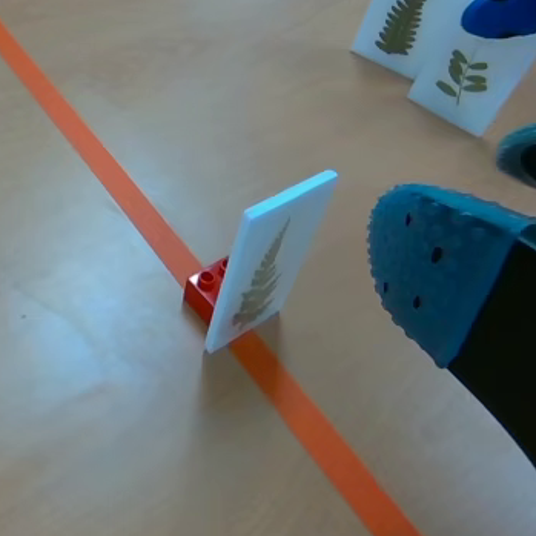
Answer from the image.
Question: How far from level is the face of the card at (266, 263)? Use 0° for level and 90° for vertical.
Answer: 83 degrees.

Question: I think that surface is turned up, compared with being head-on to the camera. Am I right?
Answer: Nope.

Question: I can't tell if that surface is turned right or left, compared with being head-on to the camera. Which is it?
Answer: Right.

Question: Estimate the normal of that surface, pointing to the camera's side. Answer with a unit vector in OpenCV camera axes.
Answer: x=0.67, y=0.65, z=-0.36

